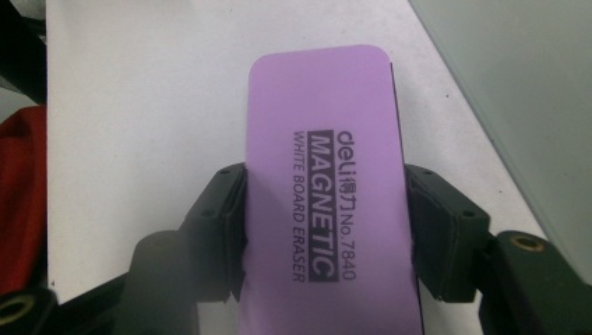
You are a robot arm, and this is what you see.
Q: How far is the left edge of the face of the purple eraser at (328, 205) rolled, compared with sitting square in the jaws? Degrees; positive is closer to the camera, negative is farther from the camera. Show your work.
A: Normal (right, down, forward): (-0.15, -0.31, -0.94)
Line between the fingertips: (1.00, 0.01, 0.01)
Result: -9
